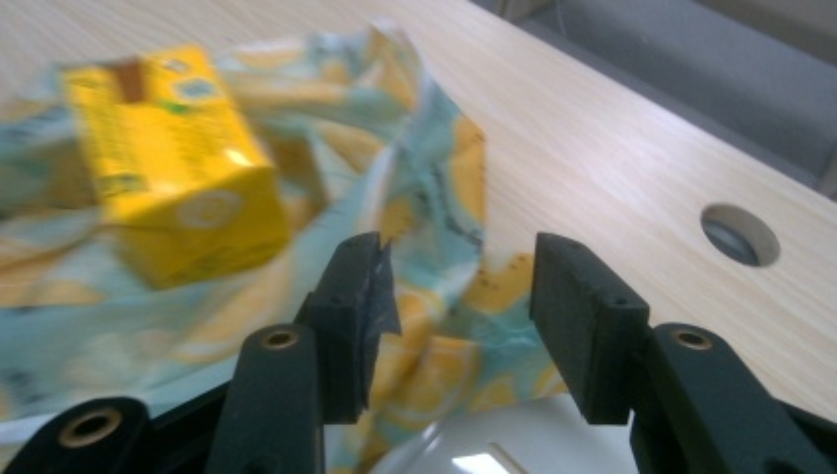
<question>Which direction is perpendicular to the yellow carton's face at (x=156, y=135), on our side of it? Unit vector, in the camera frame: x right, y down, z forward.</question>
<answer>[0.09, -0.55, -0.83]</answer>
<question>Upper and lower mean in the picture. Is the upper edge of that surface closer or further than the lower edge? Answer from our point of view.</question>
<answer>Further</answer>
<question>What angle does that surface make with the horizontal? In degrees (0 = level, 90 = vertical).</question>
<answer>2 degrees</answer>
